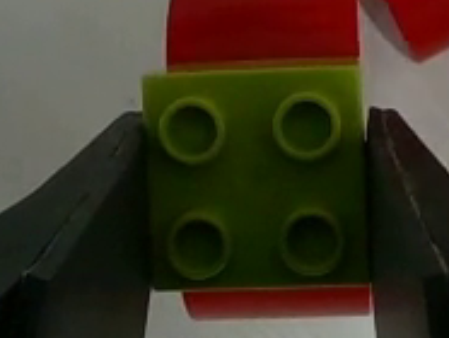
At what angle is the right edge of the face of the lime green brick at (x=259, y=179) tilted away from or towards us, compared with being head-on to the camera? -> 5 degrees towards
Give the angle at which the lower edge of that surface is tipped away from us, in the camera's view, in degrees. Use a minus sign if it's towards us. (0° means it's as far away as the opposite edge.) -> 6
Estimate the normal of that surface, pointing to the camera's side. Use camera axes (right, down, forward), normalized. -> [-0.13, 0.09, -0.99]
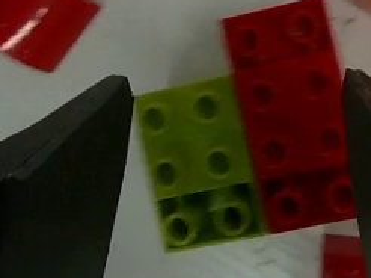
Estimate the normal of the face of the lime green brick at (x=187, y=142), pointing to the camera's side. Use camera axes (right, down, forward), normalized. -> [-0.28, 0.16, -0.95]
